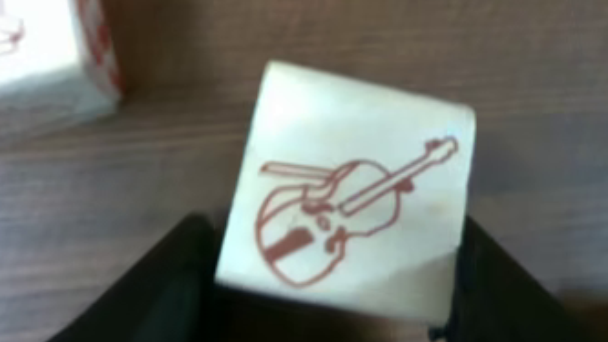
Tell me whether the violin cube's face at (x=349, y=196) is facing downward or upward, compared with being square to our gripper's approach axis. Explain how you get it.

Normal (right, down, forward): (0.02, -0.05, -1.00)
Fingers: (0.04, -0.63, 0.78)
Result: Up.

